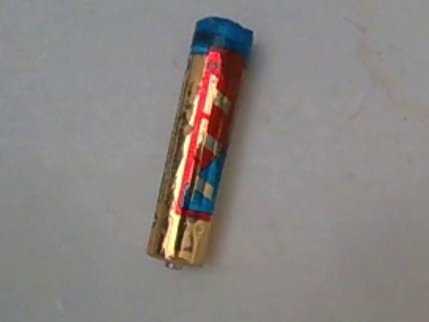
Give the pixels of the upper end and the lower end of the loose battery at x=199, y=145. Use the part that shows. x=225, y=18 and x=175, y=265
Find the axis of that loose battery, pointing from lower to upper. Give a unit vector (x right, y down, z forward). (0.21, -0.97, 0.07)
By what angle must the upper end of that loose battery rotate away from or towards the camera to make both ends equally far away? turn it 5 degrees towards the camera
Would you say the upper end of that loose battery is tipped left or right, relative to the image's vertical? right
